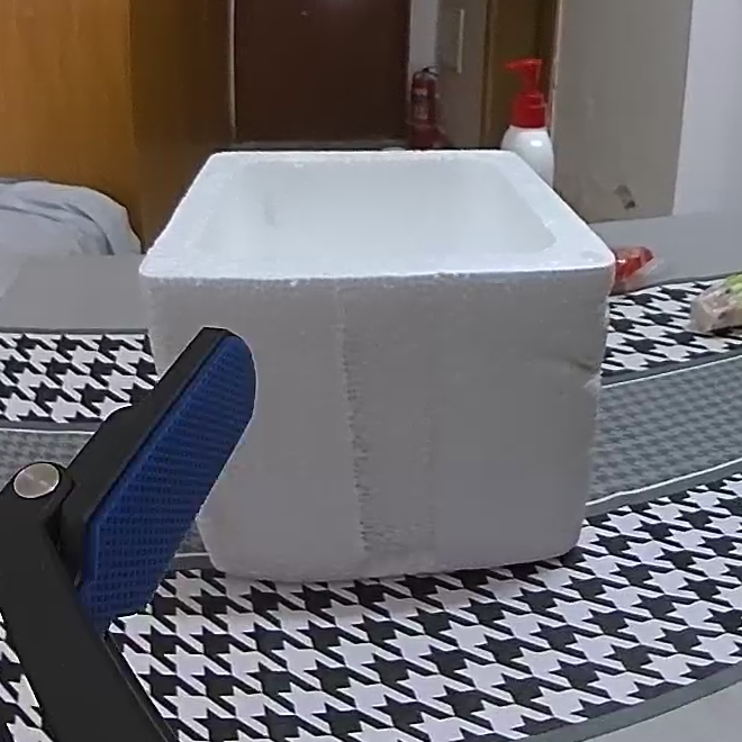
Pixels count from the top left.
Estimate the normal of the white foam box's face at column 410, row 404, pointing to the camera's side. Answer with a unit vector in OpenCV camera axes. [0.07, 0.54, -0.84]
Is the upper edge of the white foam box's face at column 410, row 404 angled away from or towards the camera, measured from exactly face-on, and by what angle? towards the camera by 35 deg
